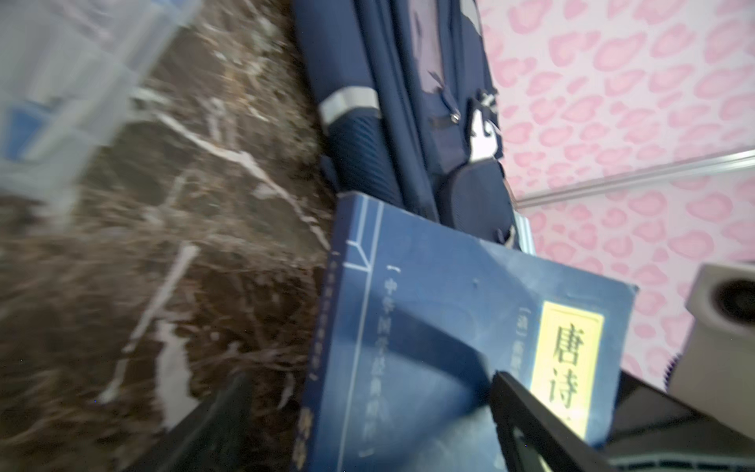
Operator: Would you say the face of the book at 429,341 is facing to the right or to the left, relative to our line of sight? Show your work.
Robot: Normal (right, down, forward): x=0.40, y=0.05, z=-0.92
Result: to the right
